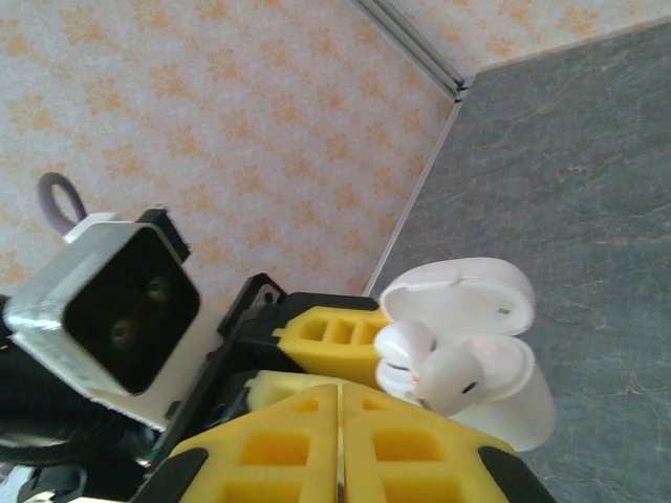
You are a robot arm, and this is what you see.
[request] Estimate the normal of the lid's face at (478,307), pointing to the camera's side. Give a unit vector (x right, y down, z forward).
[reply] (-0.43, 0.60, -0.67)
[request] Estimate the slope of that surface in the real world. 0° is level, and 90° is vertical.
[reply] 66 degrees
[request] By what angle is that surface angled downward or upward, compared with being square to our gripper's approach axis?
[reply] down by 15 degrees
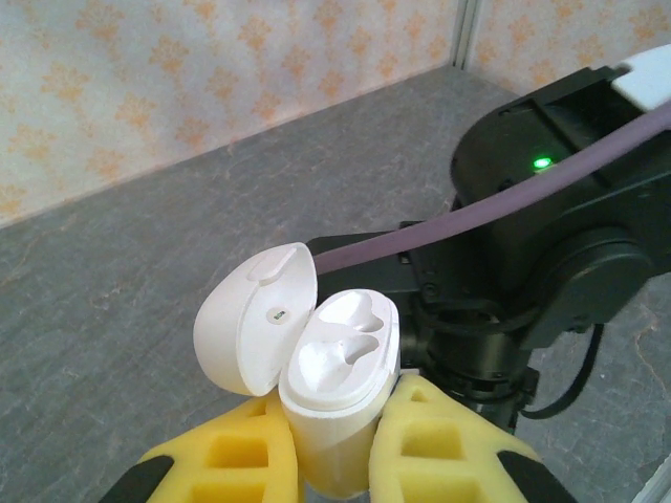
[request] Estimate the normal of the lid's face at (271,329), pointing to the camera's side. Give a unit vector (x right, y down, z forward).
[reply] (0.93, -0.12, -0.35)
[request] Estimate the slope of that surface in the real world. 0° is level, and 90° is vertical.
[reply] 72 degrees
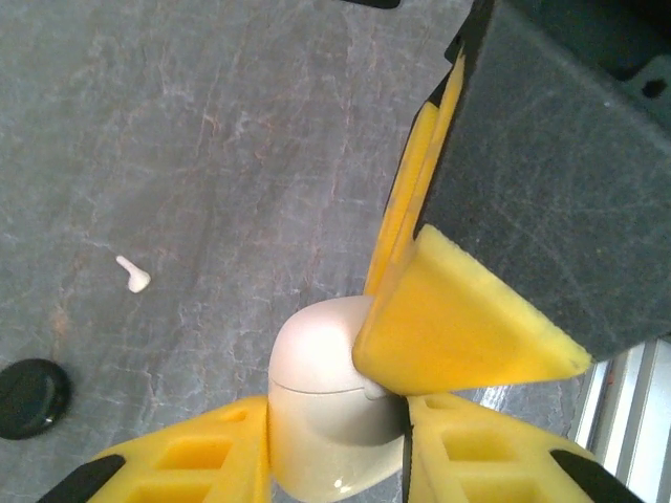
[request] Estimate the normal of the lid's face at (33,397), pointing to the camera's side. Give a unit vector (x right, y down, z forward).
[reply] (0.12, -0.32, -0.94)
